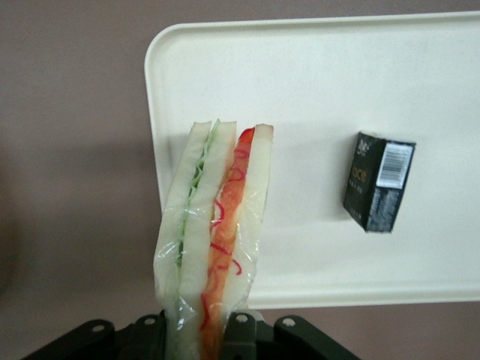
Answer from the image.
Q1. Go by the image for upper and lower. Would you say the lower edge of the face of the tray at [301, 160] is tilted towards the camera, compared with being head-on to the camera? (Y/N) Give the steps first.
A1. Normal (right, down, forward): x=-0.01, y=0.27, z=-0.96
Result: N

